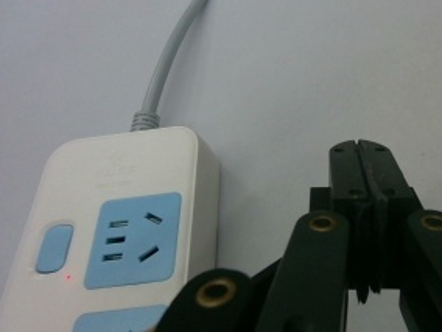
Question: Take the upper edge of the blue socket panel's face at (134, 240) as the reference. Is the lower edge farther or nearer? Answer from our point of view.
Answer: nearer

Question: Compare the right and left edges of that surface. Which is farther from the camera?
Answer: the left edge

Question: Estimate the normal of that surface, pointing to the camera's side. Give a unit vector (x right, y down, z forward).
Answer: x=-0.34, y=-0.42, z=-0.84

